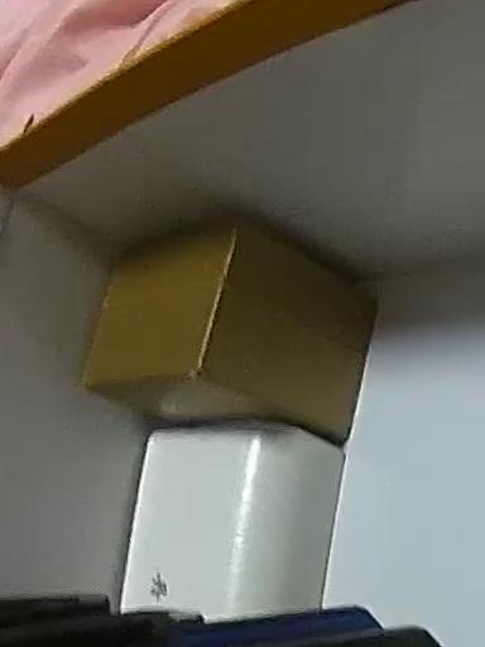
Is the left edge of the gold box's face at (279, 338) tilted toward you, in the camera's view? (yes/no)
Yes

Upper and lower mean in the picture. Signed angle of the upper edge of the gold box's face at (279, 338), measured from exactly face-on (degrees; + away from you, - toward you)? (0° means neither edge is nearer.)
2

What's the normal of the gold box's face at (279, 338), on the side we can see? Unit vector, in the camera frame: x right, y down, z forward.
x=0.61, y=-0.04, z=-0.79

